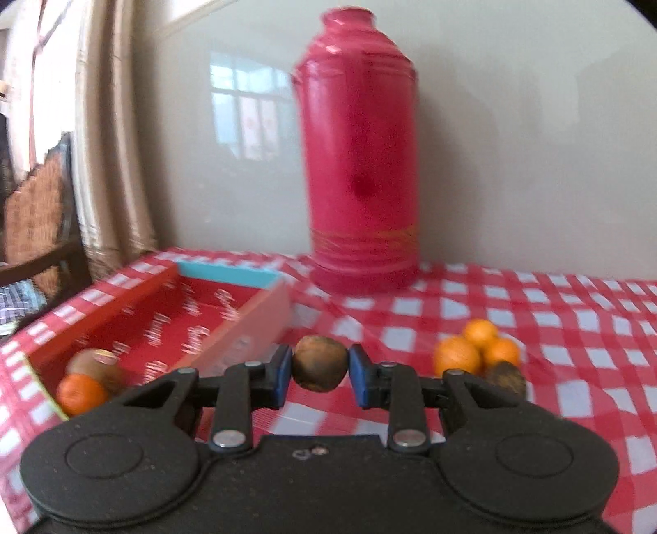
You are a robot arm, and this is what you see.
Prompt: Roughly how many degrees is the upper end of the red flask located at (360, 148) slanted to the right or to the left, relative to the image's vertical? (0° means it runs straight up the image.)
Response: Left by 4°.

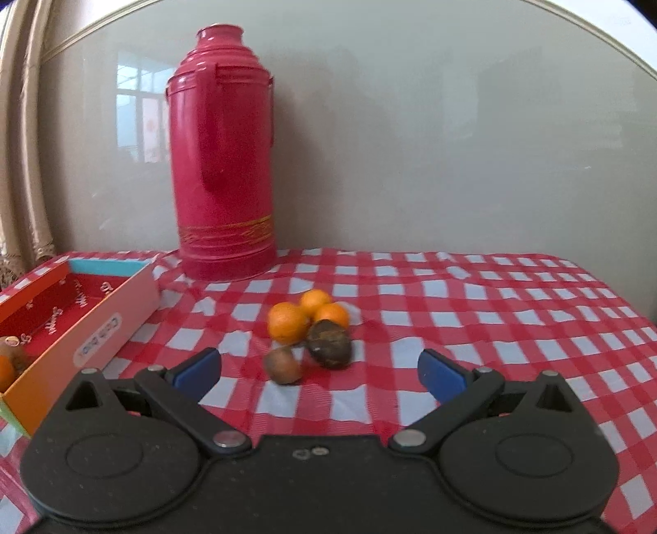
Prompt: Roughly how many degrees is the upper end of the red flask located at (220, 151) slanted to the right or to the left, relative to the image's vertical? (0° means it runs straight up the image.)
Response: Left by 2°.

